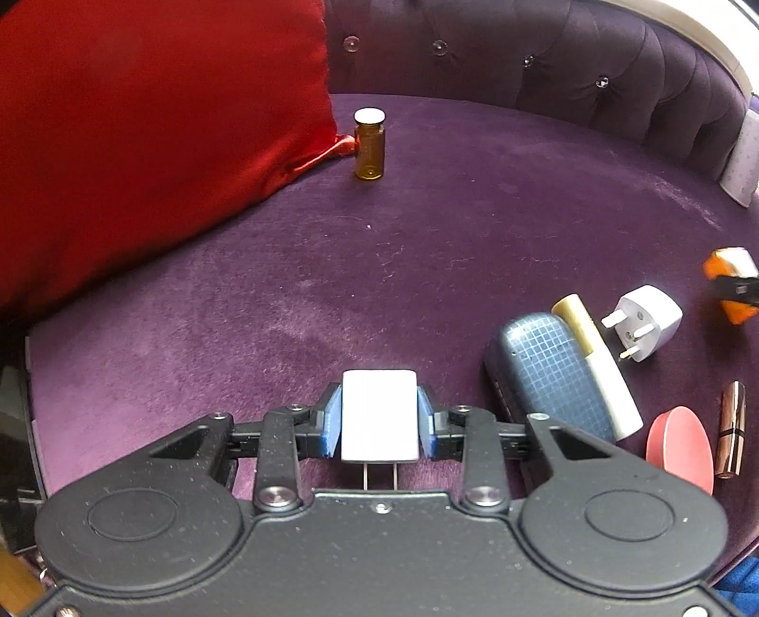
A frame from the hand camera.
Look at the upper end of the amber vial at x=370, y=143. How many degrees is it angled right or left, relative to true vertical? 0°
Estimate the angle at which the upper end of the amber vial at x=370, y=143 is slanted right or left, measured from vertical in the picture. 1° right
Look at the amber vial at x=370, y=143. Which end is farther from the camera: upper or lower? lower
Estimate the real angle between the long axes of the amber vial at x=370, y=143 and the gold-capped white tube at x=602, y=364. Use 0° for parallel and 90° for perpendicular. 85°
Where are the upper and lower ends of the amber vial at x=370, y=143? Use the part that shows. x=371, y=107 and x=369, y=180
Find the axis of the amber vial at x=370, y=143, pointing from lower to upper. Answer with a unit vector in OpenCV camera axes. (0.03, -0.58, -0.81)
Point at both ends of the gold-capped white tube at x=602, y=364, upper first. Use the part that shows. x=565, y=297 and x=633, y=433
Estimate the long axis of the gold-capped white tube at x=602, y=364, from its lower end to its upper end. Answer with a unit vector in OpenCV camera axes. (-0.30, -0.83, 0.48)
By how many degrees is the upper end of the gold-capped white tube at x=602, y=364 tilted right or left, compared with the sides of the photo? 26° left
